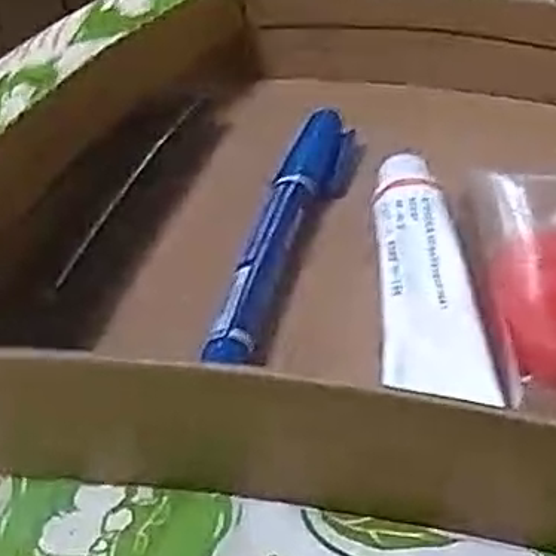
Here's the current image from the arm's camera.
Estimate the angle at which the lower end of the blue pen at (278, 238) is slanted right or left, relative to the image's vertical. Left by 25°
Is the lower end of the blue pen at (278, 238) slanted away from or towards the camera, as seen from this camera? Towards
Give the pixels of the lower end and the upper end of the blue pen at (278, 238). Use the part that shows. (224, 368) and (341, 112)
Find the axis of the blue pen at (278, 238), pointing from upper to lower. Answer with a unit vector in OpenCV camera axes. (-0.20, 0.57, -0.80)
